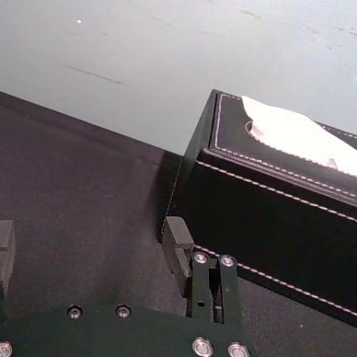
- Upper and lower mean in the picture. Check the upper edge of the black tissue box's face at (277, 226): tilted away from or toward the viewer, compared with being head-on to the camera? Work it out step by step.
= Normal (right, down, forward): [-0.15, 0.56, -0.82]
Result: toward
